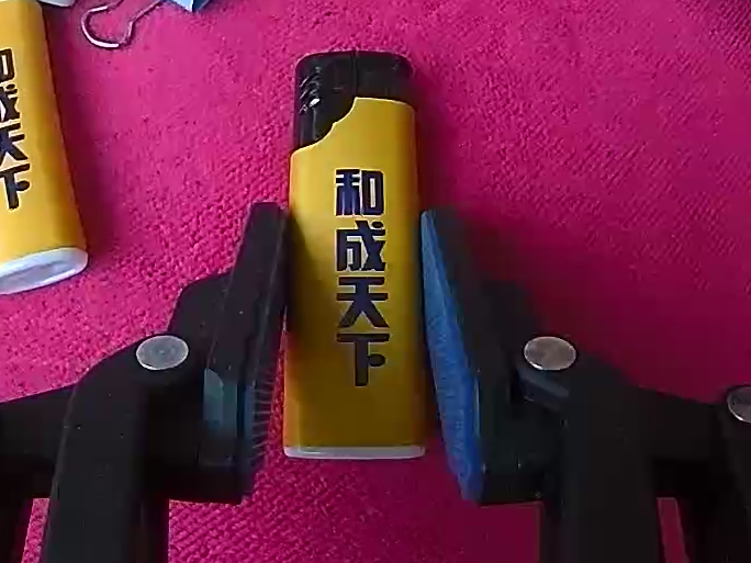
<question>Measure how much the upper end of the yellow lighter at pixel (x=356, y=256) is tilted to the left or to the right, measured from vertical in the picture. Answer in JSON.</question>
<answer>{"direction": "none", "degrees": 0}</answer>
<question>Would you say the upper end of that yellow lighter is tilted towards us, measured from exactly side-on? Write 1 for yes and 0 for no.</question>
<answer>0</answer>
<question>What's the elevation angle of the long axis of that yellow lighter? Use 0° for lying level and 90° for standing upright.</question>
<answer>2°</answer>
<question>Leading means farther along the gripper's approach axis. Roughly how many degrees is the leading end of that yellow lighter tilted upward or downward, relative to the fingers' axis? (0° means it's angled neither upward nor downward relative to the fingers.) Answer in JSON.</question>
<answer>{"direction": "up", "degrees": 43}</answer>
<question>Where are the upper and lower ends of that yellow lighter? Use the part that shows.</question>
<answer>(x=354, y=52) and (x=357, y=458)</answer>
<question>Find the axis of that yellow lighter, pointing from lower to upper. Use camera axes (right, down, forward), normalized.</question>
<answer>[-0.02, -0.97, 0.23]</answer>
